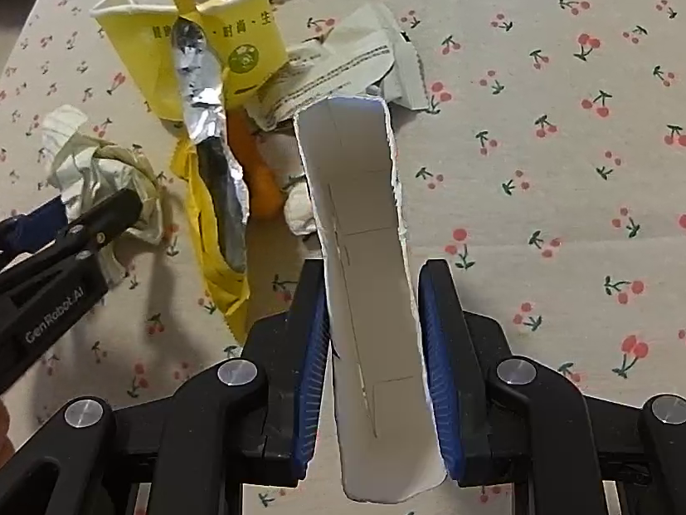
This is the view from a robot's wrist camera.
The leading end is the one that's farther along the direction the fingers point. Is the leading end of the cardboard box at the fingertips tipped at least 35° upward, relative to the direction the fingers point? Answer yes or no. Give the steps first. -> Ends: upper (340, 96); lower (402, 501)
Axis, lower to upper (right, down, forward): x=-0.13, y=-0.96, z=0.23
Fingers: x=0.06, y=-0.46, z=0.89
Result: Yes.
